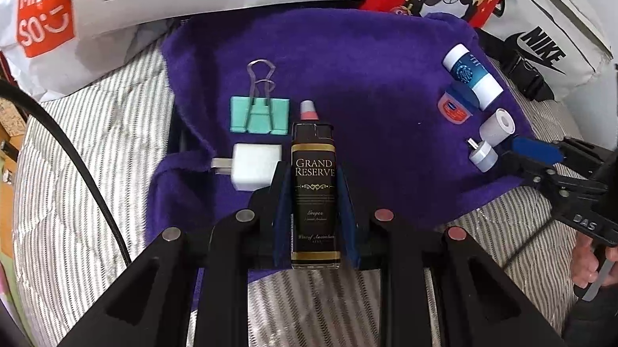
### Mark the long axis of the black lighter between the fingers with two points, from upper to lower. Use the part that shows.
[313, 120] and [314, 268]

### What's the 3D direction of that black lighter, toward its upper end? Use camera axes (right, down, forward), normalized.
[0.00, -0.97, 0.26]

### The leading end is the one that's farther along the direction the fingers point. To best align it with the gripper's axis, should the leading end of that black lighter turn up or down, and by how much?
turn it 44 deg down

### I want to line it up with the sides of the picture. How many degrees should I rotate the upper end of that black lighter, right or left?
0 deg

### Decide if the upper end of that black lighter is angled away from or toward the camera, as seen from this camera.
away

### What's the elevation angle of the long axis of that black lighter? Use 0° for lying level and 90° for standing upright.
4 deg

